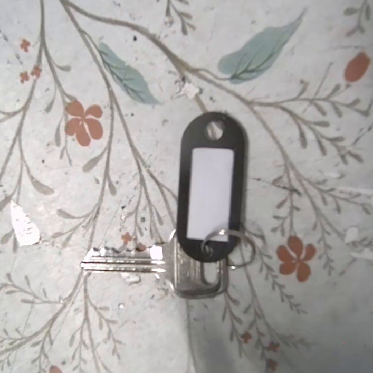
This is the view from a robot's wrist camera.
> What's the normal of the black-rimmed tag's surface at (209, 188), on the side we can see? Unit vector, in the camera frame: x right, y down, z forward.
[-0.05, 0.01, -1.00]
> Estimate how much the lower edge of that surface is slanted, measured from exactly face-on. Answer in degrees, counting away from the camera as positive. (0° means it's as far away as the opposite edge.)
1
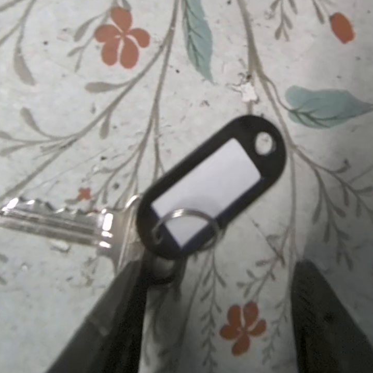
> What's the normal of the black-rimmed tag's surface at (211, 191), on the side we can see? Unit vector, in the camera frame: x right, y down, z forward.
[0.07, 0.24, -0.97]
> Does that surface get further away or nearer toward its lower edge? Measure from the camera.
further away
